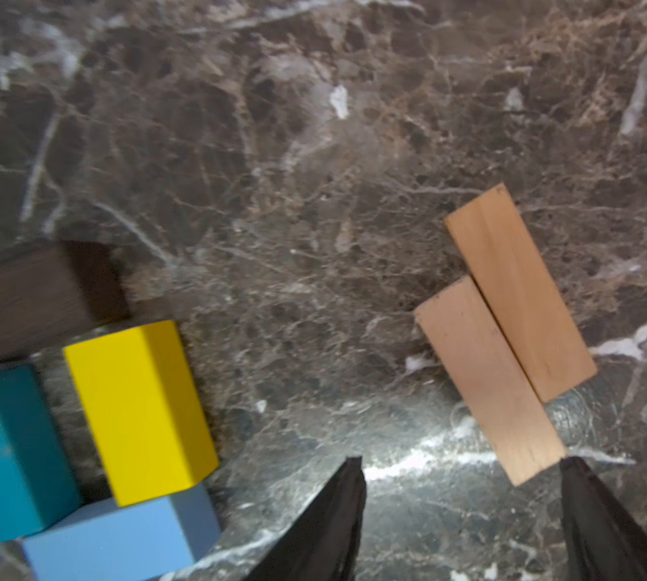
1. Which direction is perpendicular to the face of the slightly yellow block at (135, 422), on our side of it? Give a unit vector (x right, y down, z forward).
[-0.37, 0.11, -0.92]
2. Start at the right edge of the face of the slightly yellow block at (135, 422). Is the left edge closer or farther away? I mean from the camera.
Farther away.
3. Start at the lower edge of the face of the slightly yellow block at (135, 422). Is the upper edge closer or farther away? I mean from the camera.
Closer.
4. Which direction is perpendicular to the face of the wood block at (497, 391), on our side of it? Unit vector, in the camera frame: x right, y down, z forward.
[-0.36, 0.06, -0.93]
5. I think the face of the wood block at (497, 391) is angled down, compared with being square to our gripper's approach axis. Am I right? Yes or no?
No.
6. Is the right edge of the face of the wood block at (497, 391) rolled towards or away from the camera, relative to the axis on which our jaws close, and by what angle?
Away from the camera by 2 deg.
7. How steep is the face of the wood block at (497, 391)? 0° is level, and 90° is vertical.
2 deg.
